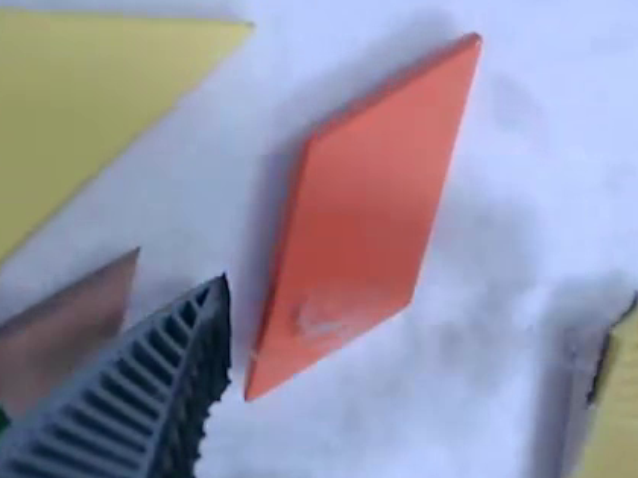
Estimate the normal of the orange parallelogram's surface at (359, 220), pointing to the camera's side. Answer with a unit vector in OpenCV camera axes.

[0.35, 0.36, -0.86]

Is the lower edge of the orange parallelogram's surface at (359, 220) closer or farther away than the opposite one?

Farther away.

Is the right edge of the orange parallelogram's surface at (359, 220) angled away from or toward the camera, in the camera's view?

Away from the camera.

